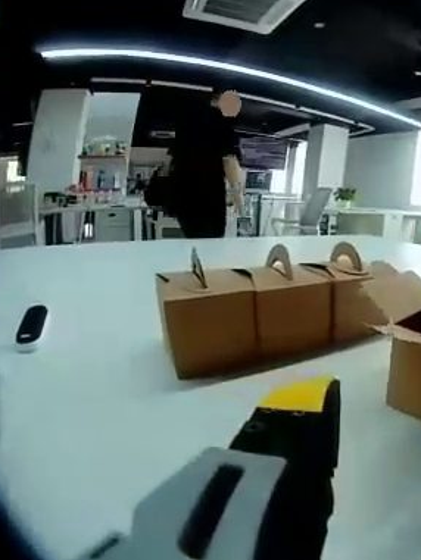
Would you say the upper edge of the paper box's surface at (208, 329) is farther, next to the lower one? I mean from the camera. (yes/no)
no
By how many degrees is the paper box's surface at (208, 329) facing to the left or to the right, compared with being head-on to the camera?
right by 15 degrees
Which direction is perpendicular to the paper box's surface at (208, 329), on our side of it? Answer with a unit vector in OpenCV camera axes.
[0.24, 0.26, -0.94]
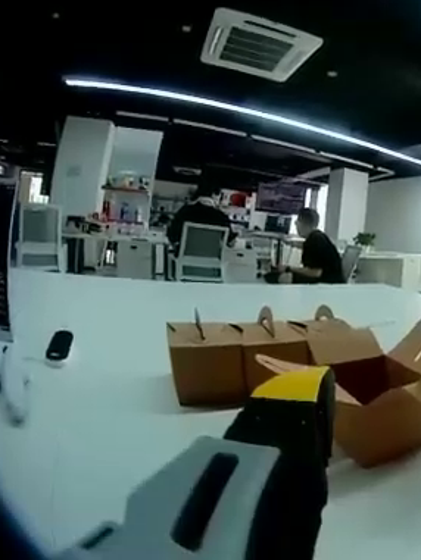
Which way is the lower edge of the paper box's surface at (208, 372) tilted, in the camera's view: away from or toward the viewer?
away
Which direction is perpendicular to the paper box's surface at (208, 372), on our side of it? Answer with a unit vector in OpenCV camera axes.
[0.15, 0.18, -0.97]
